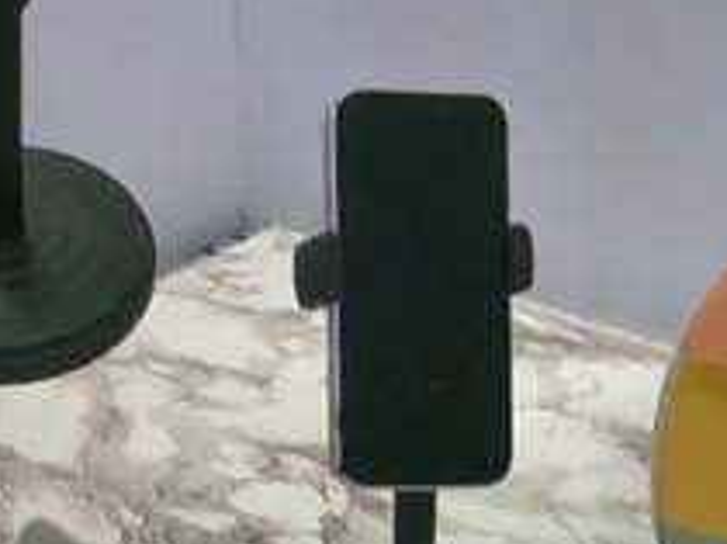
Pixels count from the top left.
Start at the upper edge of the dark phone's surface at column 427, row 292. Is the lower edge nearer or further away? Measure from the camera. Nearer
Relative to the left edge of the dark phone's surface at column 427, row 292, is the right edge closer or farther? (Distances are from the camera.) Farther
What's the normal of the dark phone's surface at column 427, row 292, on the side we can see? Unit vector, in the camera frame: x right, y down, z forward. (0.46, -0.17, -0.87)
